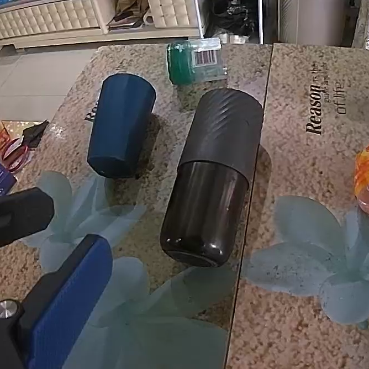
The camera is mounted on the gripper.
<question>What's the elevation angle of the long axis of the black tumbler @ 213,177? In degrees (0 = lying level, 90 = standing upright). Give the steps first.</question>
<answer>Ends: upper 236,89; lower 192,265
Axis, lower to upper (right, down, forward): (0.26, -0.91, 0.32)
Up: (-0.21, -0.51, -0.83)
Result: 8°</answer>
